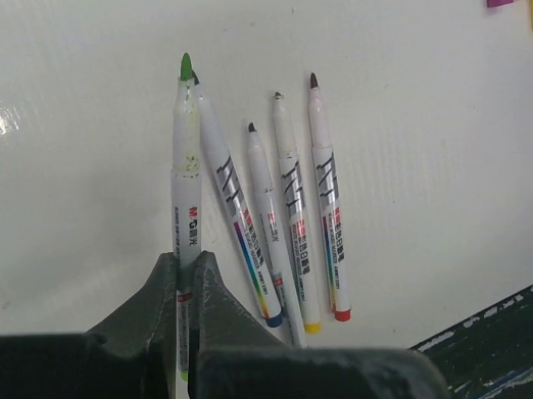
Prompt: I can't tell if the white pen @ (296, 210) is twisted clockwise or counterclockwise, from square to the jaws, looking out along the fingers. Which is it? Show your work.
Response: Ends: upper (278, 92); lower (313, 333)
Axis, lower to upper (right, down, forward): [-0.15, -0.95, -0.28]
Fingers: [-0.10, -0.75, 0.66]
Result: counterclockwise

